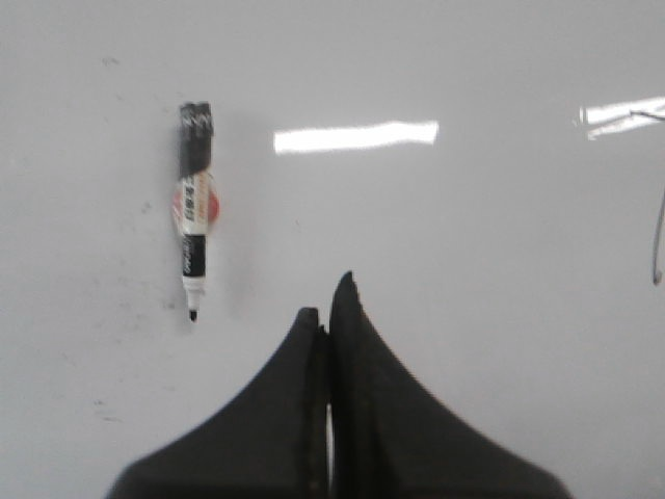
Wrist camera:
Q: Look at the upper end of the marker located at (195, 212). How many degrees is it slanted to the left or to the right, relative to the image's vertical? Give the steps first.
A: Ends: upper (196, 102); lower (193, 320)
Result: Right by 1°.
